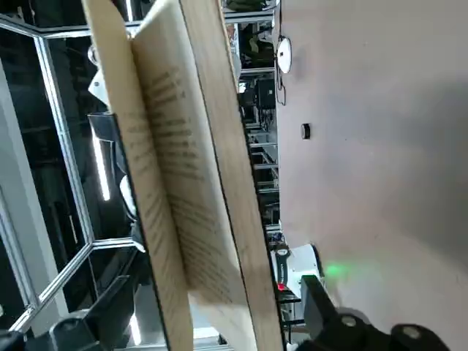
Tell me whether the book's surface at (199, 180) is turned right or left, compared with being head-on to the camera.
Left.
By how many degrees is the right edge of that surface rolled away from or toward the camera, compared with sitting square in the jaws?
Toward the camera by 53°.
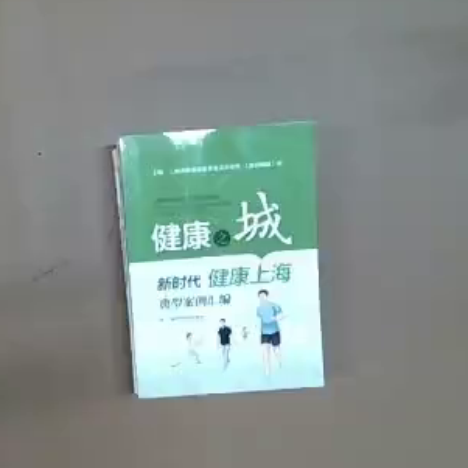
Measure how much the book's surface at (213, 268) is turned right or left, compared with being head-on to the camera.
Right by 10°.
